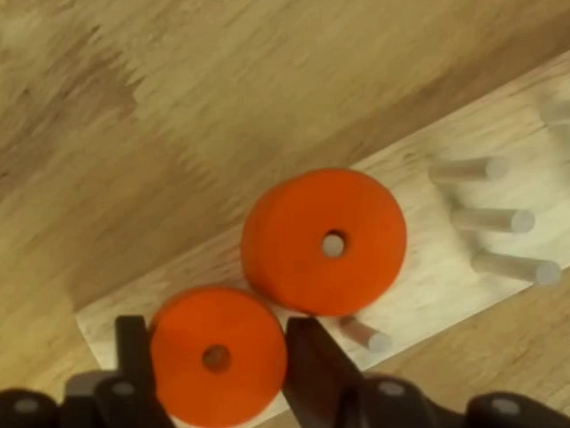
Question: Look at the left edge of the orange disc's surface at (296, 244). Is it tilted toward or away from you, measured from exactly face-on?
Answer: toward

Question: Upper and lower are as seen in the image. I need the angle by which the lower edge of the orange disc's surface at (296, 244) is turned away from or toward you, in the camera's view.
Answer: away by 6 deg

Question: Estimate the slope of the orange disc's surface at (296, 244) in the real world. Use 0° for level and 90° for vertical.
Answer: 3 deg

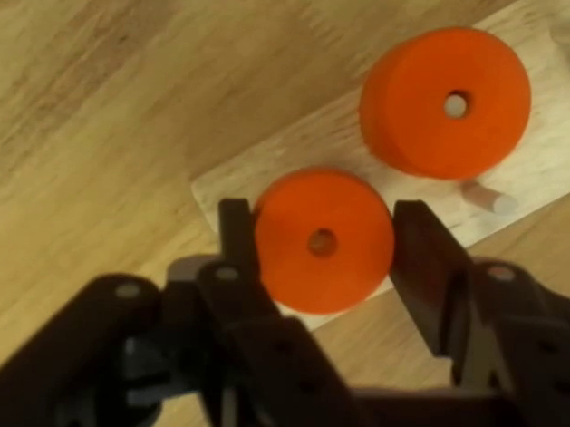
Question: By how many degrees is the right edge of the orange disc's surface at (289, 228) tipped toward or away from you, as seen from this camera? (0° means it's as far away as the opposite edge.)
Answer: away by 7 deg

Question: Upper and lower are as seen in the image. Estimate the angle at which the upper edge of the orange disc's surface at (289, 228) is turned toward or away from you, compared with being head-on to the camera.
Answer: toward by 4 deg

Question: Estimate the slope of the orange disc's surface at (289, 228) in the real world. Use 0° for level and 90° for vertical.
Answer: 8 deg

